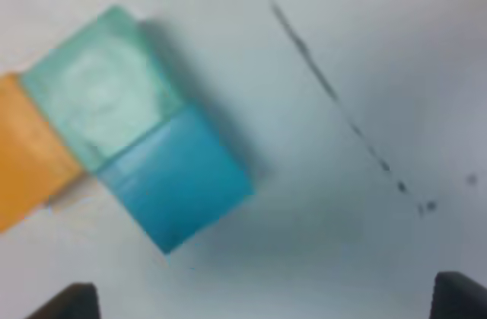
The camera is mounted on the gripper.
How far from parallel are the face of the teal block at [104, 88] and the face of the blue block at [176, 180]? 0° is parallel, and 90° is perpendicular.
3 degrees
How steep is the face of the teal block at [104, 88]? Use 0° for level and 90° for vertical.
2 degrees
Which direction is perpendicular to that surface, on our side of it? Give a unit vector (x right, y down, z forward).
(0.05, 0.14, -0.99)
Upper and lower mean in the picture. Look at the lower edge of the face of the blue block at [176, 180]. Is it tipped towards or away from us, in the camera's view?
away from us
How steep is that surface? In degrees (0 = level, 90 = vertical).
2 degrees
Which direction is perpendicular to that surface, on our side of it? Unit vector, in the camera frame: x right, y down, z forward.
(0.10, 0.16, -0.98)
